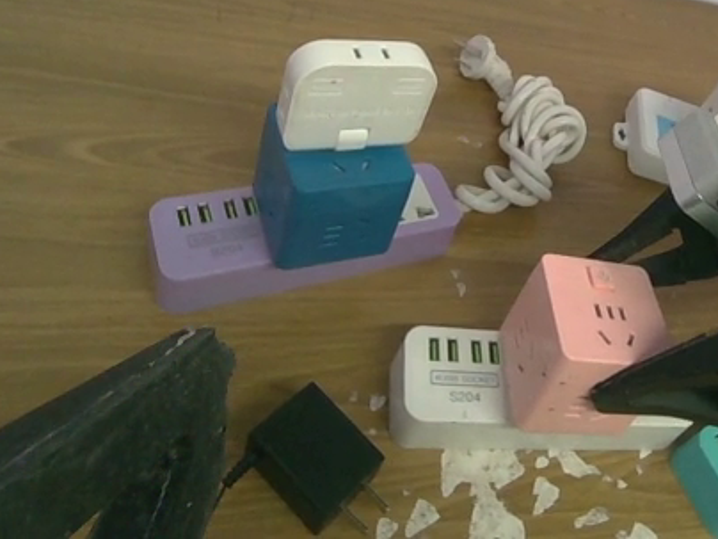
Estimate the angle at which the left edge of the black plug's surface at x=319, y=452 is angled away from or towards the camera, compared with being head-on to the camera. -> 7° towards the camera
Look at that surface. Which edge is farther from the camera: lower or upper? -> the upper edge
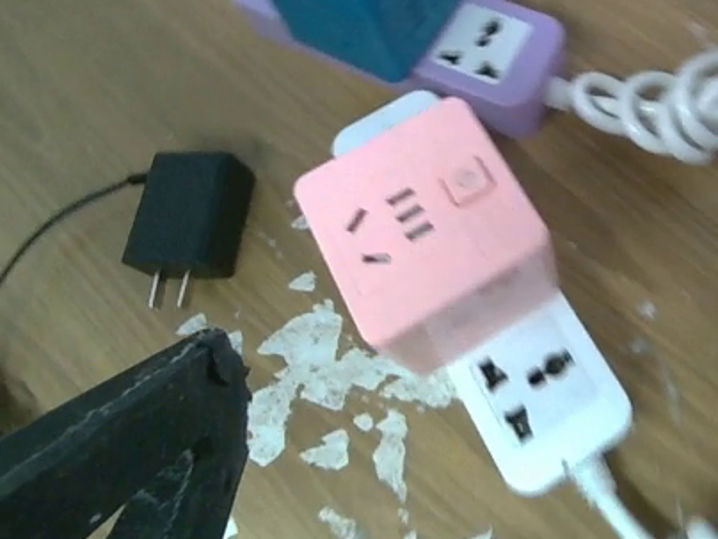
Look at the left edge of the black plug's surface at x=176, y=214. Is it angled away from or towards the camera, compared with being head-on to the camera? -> away from the camera
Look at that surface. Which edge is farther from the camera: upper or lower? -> the upper edge
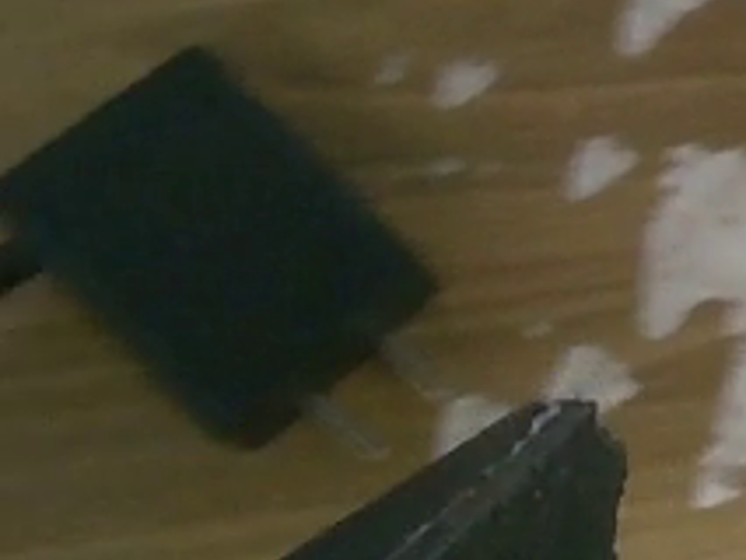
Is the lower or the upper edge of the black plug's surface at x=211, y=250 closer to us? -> the lower edge
